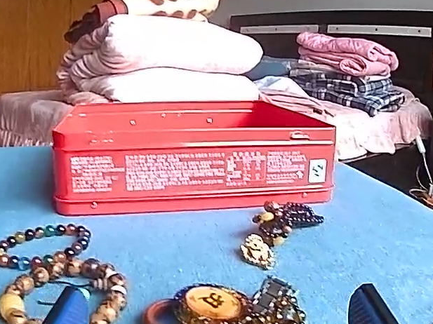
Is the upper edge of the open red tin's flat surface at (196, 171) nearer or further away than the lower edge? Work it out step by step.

Normal (right, down, forward): (0.22, 0.22, -0.95)
Result: nearer

